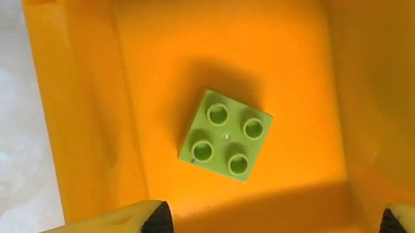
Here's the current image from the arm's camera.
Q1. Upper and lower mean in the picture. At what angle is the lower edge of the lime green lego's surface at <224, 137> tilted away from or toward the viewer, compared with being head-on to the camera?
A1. Away by 10°.

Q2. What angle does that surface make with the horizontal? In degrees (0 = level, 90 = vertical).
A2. 2°.

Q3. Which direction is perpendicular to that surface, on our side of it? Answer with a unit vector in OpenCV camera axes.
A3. [0.06, 0.11, -0.99]

